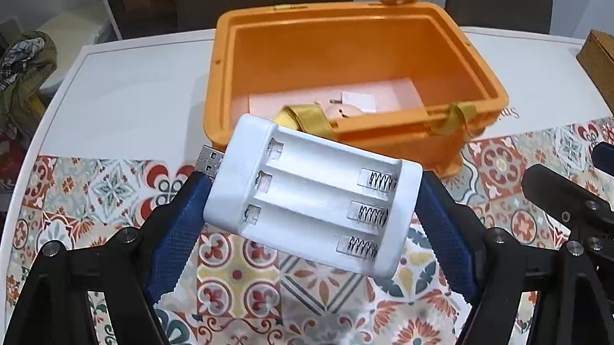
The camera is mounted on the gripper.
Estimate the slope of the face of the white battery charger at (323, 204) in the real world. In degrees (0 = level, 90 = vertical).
18°
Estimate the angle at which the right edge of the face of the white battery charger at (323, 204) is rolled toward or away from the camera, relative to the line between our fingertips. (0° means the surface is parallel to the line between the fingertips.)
3° toward the camera
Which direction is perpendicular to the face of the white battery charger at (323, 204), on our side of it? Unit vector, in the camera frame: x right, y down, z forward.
[-0.06, -0.17, -0.98]
